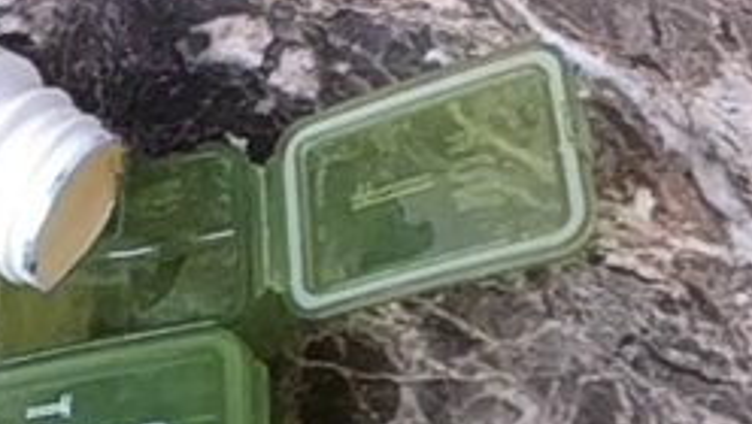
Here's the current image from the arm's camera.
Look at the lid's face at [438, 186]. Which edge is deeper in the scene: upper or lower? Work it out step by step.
Normal (right, down, forward): (-0.46, -0.36, -0.81)
Result: the upper edge
